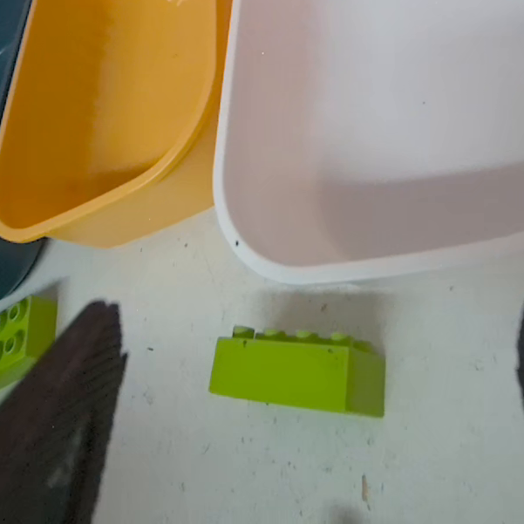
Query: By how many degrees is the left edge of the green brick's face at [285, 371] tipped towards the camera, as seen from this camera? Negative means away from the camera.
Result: -34
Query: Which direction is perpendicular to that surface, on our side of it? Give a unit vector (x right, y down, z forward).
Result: (-0.58, -0.22, -0.78)
